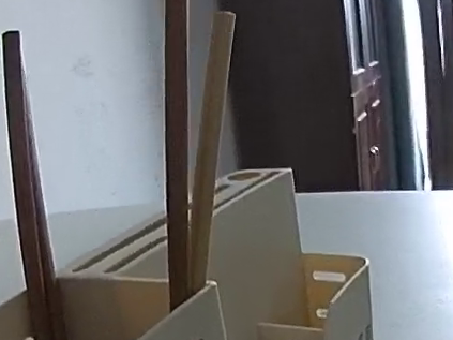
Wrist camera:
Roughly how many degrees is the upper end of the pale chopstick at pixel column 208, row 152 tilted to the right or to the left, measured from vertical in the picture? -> right by 6 degrees
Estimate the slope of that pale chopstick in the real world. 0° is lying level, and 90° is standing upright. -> 68 degrees
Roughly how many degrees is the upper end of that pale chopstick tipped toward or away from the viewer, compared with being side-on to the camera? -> away by 7 degrees
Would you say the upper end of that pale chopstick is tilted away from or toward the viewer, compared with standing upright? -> away
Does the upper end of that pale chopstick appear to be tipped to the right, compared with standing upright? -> yes
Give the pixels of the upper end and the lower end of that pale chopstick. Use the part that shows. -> column 224, row 12 and column 194, row 294
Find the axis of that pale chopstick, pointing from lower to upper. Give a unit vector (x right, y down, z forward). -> x=0.10, y=-0.99, z=0.09
